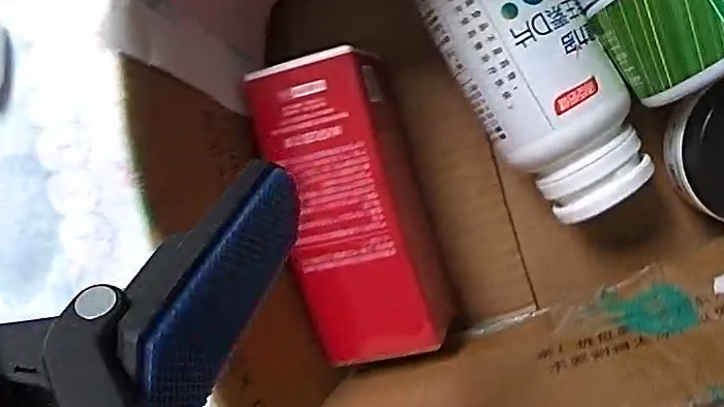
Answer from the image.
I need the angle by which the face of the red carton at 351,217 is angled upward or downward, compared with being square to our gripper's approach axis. 25 degrees upward
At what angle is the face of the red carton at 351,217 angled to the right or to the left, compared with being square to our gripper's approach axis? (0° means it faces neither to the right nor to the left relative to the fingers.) 5 degrees to the right
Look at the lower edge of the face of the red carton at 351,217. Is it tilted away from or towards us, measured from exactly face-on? away from us
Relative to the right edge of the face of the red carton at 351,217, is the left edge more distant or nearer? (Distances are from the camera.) more distant
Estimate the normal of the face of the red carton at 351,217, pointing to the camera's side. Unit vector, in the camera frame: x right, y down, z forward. (-0.22, 0.14, -0.97)
